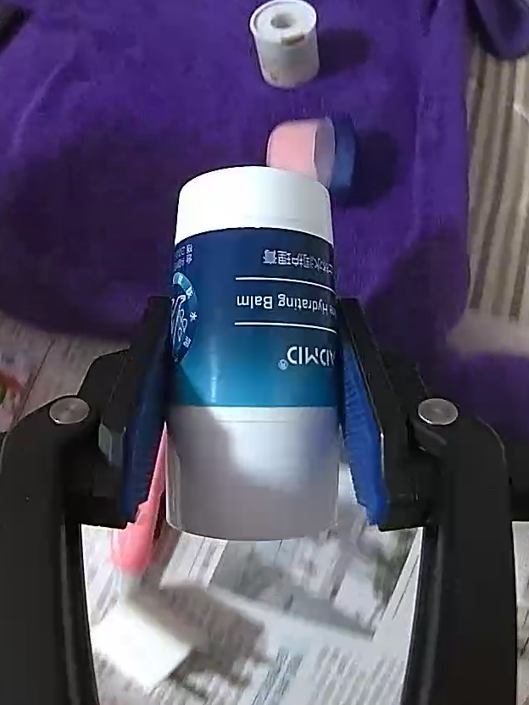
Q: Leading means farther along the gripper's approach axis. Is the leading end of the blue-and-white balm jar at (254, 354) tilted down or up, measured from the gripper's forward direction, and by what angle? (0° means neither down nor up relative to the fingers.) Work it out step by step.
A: Ends: upper (255, 167); lower (254, 540)
Axis, lower to upper (right, down, forward): [0.00, -1.00, 0.04]
Fingers: [-0.02, -0.56, 0.83]
Result: 54° up.
